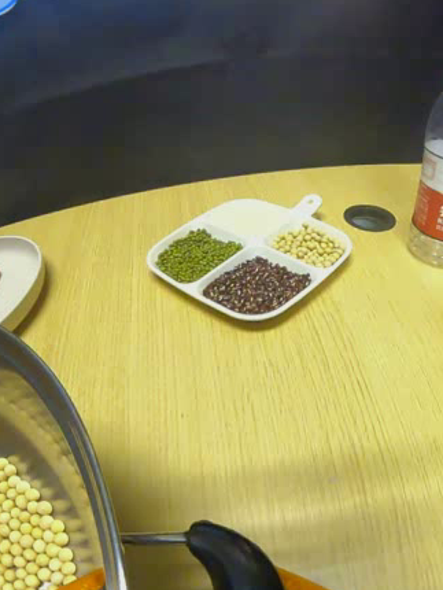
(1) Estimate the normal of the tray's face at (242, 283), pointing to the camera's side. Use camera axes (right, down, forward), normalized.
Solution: (-0.15, -0.72, -0.68)
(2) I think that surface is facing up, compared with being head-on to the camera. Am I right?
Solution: yes
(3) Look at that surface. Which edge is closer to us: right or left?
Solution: the right edge
